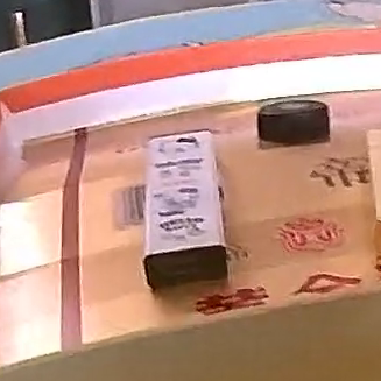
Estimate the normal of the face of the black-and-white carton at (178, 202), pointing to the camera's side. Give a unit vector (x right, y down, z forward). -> [-0.11, -0.85, -0.52]
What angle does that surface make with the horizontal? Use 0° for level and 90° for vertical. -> 5°
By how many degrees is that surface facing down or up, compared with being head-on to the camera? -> up by 58°
